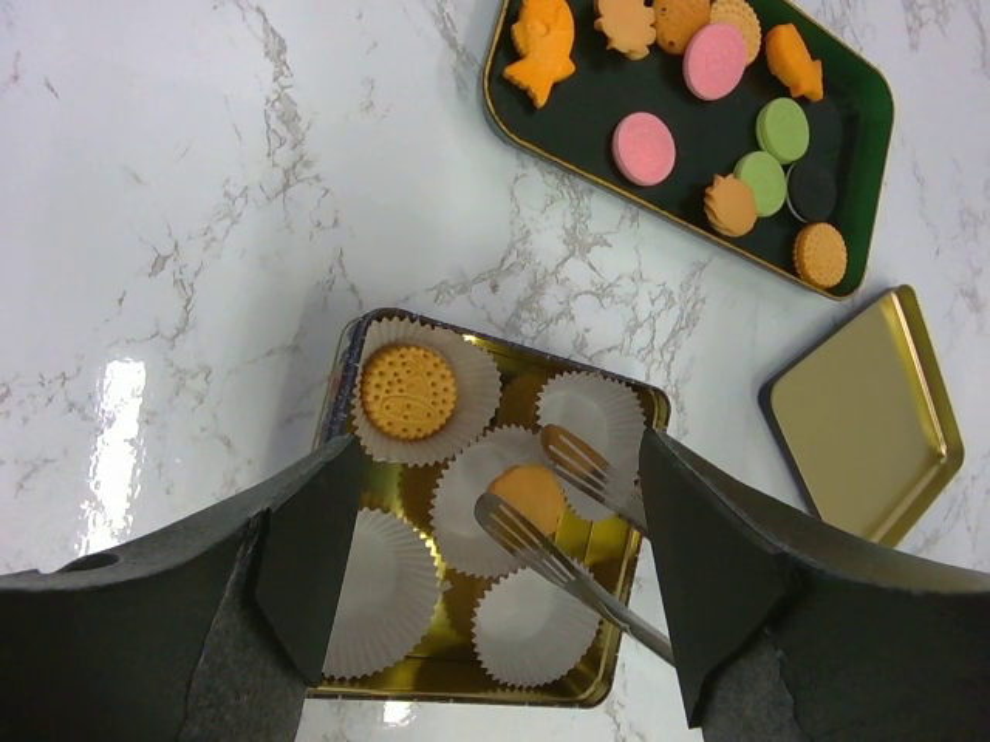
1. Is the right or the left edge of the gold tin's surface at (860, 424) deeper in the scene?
the right edge
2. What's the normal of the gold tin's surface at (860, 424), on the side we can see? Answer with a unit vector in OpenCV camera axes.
[0.40, 0.01, -0.91]
